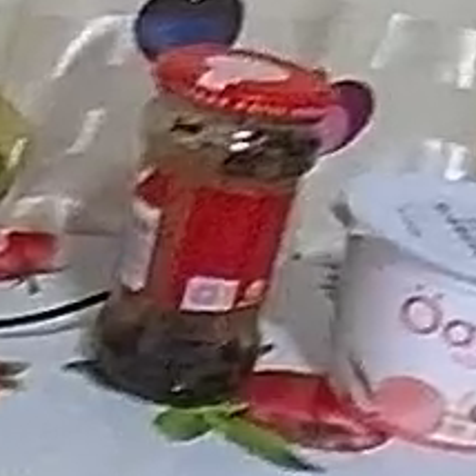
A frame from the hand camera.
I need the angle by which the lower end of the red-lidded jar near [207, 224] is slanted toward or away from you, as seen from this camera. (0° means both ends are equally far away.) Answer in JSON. {"direction": "away", "degrees": 22}
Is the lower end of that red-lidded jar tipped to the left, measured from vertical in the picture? yes
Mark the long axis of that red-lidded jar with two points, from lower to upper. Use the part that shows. [166, 401] and [252, 51]
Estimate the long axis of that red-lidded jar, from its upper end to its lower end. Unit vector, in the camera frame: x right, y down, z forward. (-0.21, 0.90, 0.38)
